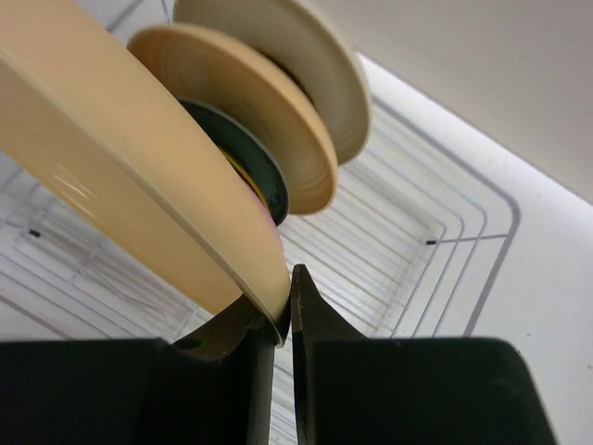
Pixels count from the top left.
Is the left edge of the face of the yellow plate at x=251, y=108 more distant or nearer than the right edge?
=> More distant
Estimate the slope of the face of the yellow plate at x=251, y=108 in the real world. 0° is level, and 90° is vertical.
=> 76°
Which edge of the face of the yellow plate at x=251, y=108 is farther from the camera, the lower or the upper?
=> Lower
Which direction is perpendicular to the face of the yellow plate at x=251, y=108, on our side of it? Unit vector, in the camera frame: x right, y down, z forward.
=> x=-0.36, y=0.79, z=-0.49
